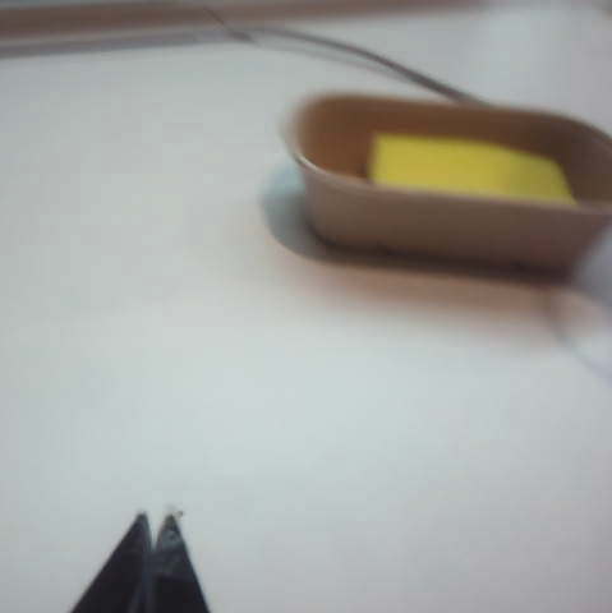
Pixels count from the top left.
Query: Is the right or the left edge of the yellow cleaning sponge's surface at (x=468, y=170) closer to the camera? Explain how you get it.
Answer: Normal (right, down, forward): x=0.17, y=-0.74, z=-0.65
Result: the left edge
